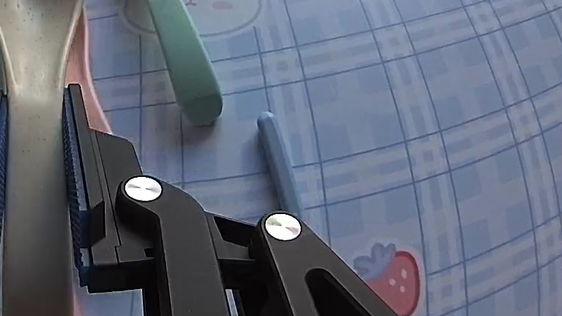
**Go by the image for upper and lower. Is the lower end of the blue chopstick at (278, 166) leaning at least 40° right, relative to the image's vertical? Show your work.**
Ends: lower (291, 221); upper (262, 111)
Result: No

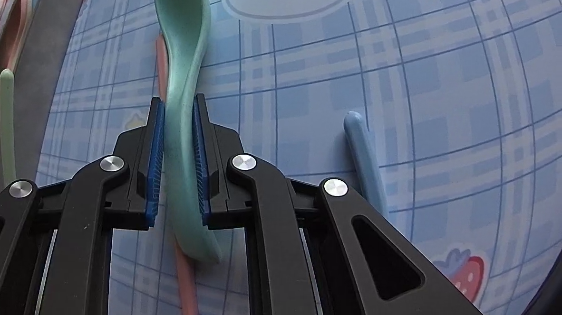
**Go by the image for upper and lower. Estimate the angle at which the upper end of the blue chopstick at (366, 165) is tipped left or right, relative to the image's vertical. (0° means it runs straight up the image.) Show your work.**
Ends: upper (348, 112); lower (380, 219)
Result: Left by 17°

